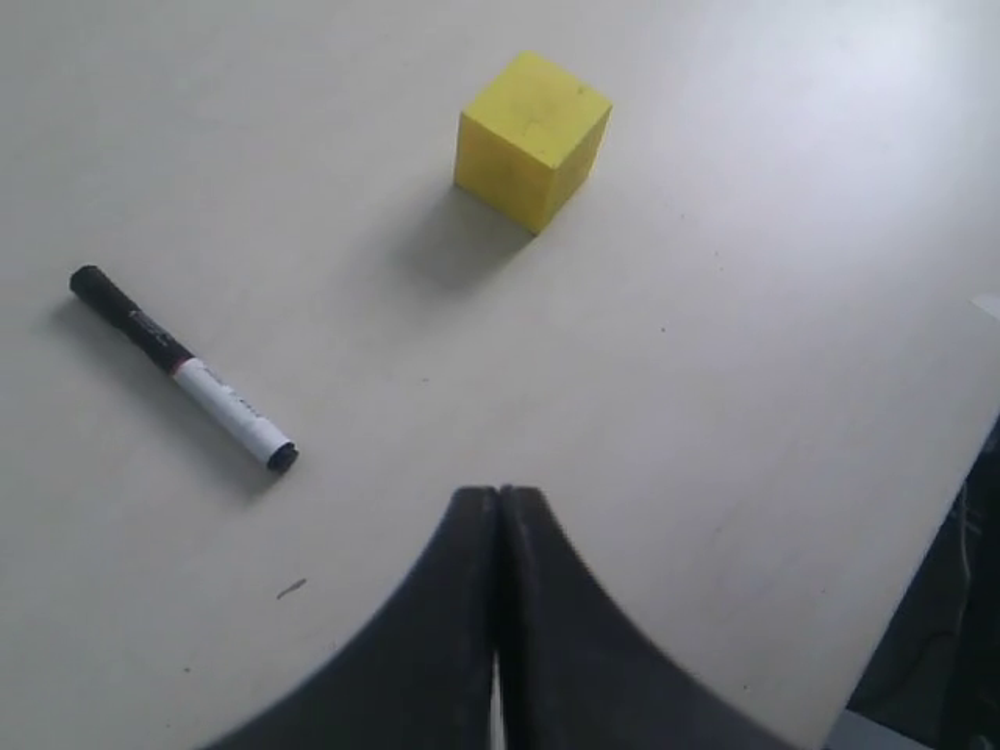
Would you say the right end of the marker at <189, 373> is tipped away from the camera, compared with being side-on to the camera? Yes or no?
No.
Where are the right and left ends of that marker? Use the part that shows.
<291, 464> and <76, 272>
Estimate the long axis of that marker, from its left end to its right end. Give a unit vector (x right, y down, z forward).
x=0.77, y=0.61, z=-0.19
